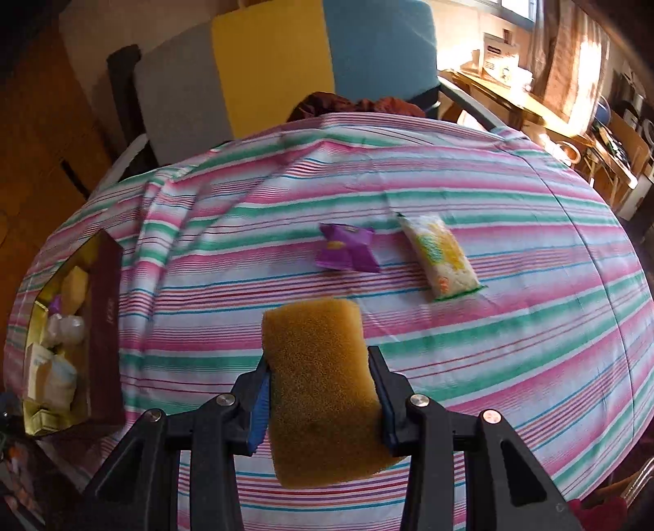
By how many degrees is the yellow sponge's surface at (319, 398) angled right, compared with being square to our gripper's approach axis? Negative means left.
-14
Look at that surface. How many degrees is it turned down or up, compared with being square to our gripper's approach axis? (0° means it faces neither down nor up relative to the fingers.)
up by 35 degrees
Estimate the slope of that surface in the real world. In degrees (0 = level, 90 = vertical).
11 degrees
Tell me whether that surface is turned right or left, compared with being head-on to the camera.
left
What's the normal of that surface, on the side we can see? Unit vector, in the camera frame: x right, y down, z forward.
(-0.18, -0.41, -0.89)
